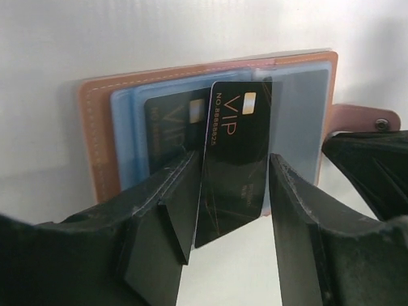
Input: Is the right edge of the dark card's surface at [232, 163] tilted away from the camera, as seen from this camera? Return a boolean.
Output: True
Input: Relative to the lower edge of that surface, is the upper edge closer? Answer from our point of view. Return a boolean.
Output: True
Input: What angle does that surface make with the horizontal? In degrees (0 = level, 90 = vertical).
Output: 5°
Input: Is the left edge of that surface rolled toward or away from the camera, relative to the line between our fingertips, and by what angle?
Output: Toward by 43°
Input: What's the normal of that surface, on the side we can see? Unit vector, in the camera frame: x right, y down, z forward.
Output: (0.59, 0.33, -0.73)
